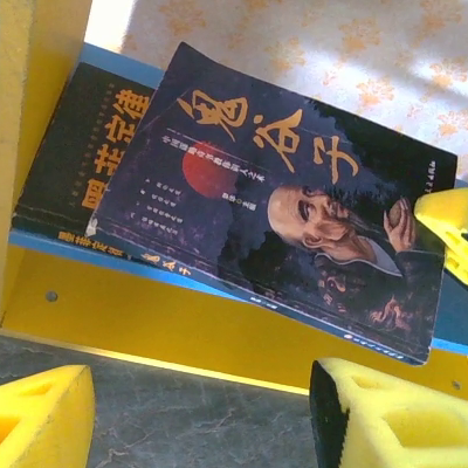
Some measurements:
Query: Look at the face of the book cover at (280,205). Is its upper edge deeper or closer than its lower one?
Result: deeper
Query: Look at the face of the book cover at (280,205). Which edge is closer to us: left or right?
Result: the left edge
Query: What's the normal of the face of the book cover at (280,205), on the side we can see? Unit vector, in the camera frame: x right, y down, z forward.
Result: (0.33, -0.36, -0.87)
